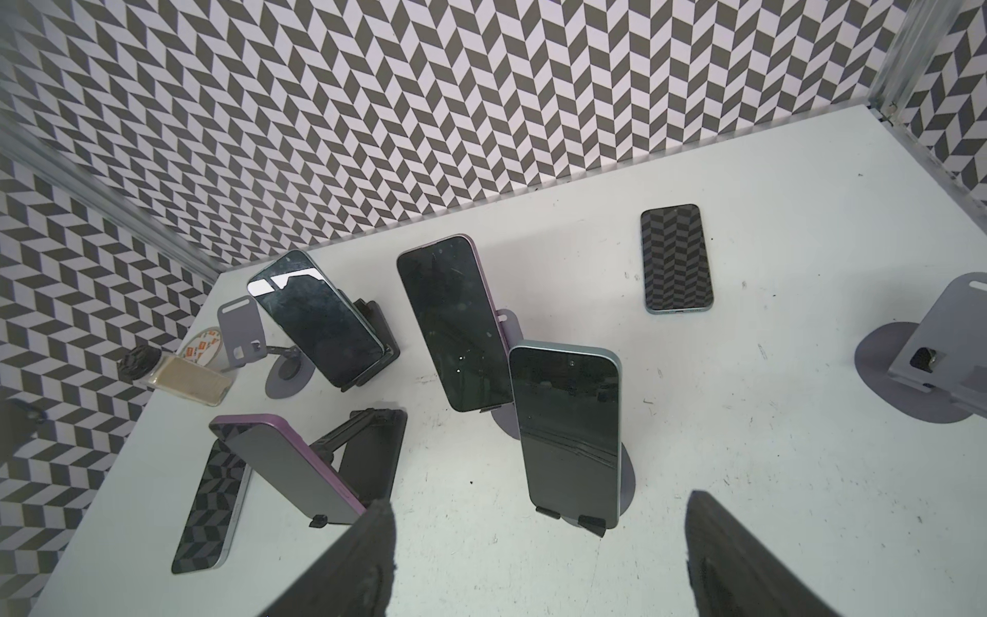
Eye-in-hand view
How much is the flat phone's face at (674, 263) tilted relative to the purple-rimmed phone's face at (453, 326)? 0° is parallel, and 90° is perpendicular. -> 54°.
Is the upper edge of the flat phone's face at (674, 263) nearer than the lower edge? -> No.
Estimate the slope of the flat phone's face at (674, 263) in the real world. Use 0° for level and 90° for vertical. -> 2°.
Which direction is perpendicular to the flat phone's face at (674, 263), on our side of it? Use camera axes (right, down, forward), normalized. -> x=-0.34, y=-0.52, z=-0.78
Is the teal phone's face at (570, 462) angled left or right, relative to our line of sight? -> Left.
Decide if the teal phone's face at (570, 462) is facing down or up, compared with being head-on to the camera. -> Down.
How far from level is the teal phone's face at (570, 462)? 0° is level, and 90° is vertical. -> 63°.
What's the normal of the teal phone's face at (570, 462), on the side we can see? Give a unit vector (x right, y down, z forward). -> x=-0.44, y=0.48, z=-0.76
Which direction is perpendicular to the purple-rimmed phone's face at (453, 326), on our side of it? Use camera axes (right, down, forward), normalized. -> x=-0.24, y=0.38, z=-0.90
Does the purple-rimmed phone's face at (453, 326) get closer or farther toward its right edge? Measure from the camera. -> Closer.
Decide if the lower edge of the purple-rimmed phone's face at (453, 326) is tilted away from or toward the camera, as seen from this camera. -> Away.
